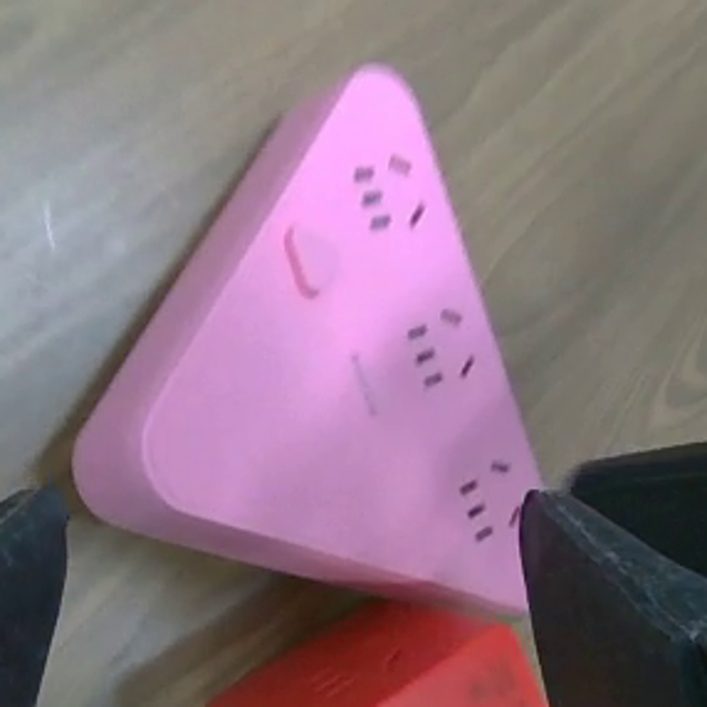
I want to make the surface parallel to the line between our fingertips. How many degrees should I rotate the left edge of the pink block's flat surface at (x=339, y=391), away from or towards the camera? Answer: turn it 40 deg away from the camera
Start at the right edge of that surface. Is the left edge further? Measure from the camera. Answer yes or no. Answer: no
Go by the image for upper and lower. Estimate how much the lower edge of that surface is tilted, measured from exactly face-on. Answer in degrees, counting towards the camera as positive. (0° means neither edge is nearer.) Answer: 13
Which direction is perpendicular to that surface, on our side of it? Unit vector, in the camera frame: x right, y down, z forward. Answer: x=0.66, y=-0.20, z=-0.73
